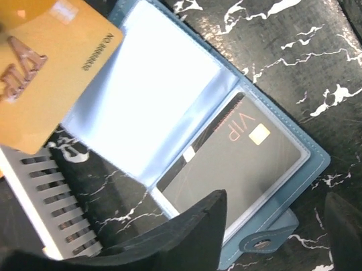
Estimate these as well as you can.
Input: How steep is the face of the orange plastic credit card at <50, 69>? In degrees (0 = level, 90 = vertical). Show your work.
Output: Normal (right, down, forward): [0.37, 0.31, -0.87]
Up: [-0.44, 0.09, -0.89]
Result: 50 degrees.
